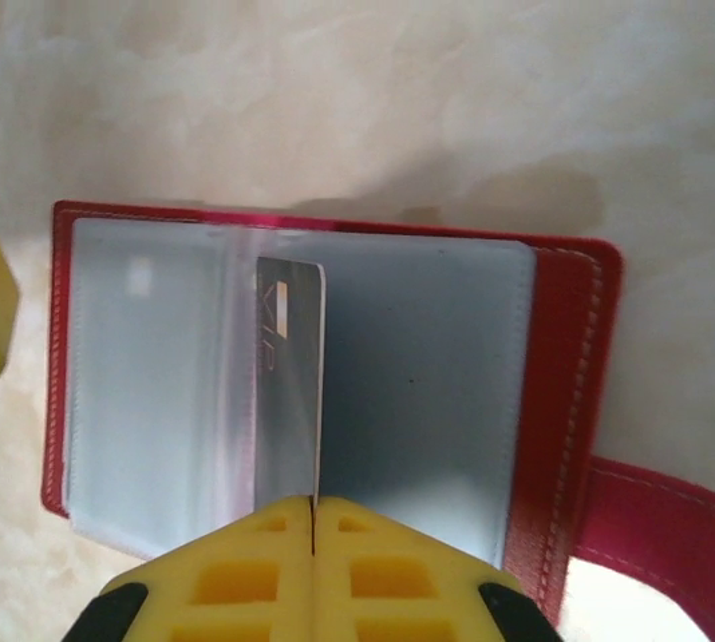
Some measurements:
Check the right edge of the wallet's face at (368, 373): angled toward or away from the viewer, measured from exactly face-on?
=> toward
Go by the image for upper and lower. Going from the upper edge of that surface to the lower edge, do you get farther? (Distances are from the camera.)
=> yes
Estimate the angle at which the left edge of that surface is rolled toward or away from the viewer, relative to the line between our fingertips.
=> away by 29°
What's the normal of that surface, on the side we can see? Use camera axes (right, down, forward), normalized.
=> x=-0.41, y=0.10, z=-0.91
